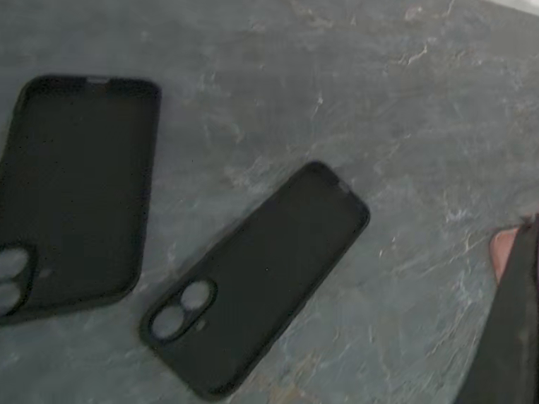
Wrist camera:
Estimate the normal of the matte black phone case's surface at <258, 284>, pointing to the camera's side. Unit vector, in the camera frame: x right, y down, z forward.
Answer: (0.27, -0.37, -0.89)
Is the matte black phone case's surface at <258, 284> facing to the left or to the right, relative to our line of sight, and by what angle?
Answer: 15° right
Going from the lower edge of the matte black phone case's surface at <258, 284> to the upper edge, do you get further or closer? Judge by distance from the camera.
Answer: further
